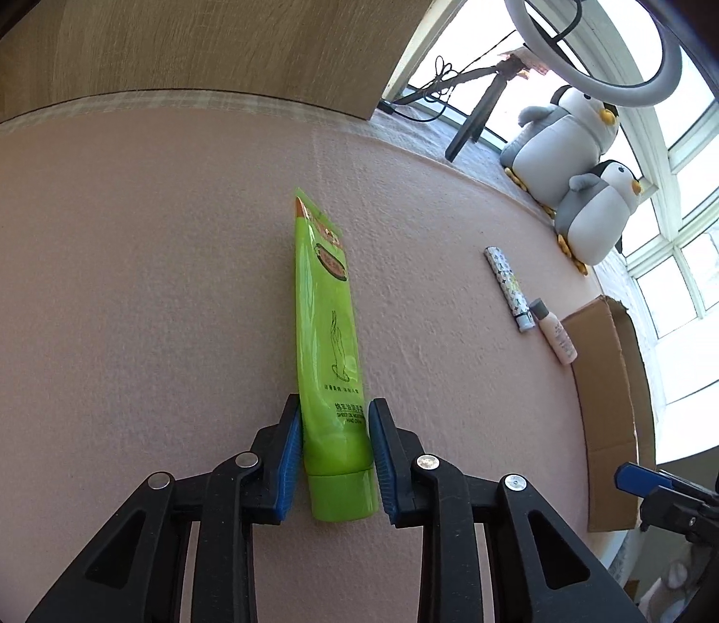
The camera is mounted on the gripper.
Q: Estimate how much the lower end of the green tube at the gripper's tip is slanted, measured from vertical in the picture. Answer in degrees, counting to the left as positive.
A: -6
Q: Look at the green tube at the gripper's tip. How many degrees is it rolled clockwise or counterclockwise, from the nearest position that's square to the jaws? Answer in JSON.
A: {"direction": "CCW", "degrees": 7}
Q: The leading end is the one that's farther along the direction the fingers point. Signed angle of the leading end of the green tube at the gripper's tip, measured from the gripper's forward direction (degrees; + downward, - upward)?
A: -53
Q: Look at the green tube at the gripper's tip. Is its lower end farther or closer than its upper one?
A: Closer
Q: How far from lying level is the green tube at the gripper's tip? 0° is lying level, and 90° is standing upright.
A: 1 degree
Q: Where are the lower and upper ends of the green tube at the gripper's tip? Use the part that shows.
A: (346,520) and (313,187)
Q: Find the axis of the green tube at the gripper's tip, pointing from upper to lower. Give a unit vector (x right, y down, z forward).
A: [0.13, 0.91, -0.40]
